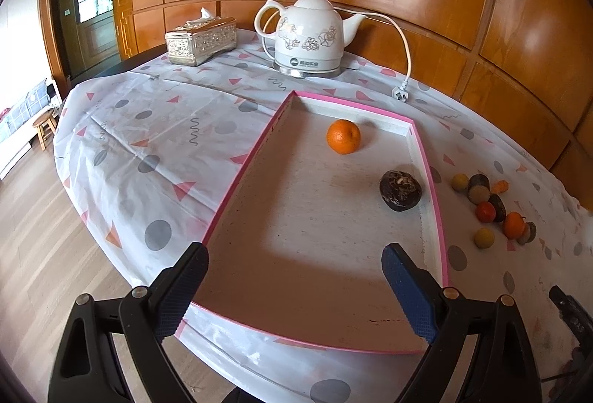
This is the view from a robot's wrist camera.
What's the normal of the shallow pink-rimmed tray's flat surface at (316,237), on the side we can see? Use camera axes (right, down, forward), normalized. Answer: [0.10, -0.60, -0.80]
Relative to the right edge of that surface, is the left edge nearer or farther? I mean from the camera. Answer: nearer
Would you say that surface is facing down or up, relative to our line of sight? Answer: up
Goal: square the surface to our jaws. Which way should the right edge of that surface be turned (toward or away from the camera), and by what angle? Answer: turn it toward the camera by 4°
